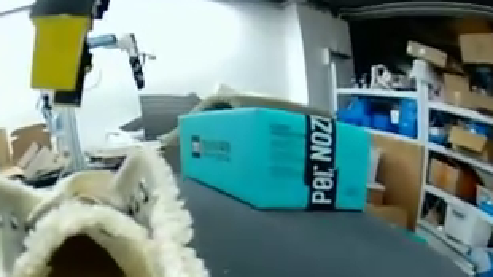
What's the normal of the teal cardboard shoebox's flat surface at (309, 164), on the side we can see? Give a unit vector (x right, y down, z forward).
x=0.48, y=0.03, z=-0.88
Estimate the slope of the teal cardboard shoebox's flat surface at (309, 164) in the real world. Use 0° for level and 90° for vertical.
90°
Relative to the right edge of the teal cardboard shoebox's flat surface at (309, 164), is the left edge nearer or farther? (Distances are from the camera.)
Nearer
